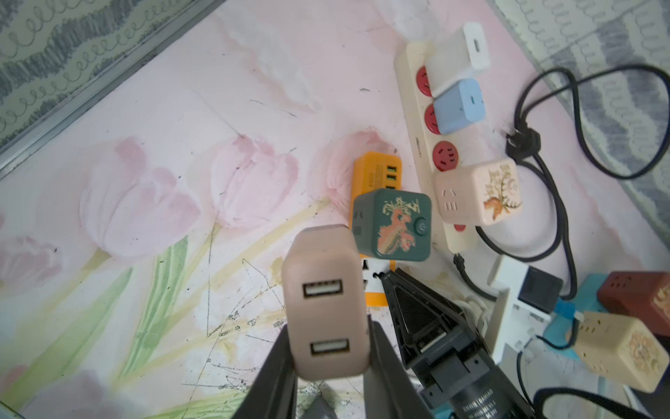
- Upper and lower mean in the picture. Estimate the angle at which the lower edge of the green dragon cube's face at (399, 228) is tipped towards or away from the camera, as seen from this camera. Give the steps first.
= Normal (right, down, forward): [0.27, -0.06, -0.96]
Result: 0°.
